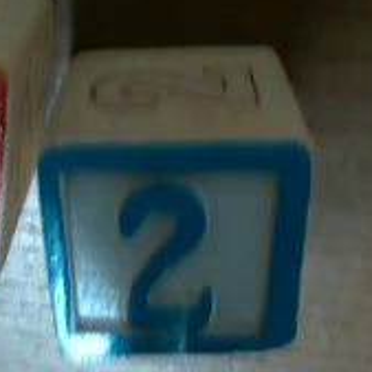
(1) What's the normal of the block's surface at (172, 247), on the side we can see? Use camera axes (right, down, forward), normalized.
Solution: x=0.03, y=0.44, z=-0.90
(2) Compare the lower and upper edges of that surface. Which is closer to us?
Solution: Upper.
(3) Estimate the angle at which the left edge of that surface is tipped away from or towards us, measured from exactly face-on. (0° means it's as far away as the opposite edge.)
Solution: Towards by 1°.
